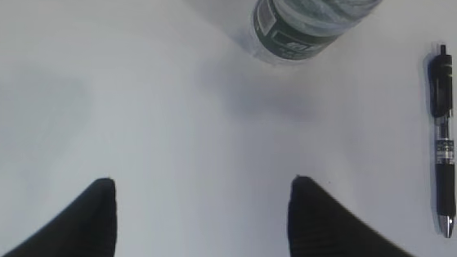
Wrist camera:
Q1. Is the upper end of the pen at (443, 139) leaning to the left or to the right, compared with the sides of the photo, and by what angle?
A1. Left by 3 degrees.

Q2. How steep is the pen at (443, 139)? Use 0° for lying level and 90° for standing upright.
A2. 0 degrees.

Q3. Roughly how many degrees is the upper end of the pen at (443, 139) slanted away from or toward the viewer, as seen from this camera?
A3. Away by 4 degrees.

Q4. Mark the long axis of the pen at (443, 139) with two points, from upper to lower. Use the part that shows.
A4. (438, 45) and (447, 237)

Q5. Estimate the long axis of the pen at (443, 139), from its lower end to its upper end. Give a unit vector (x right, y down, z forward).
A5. (0.03, -1.00, 0.08)

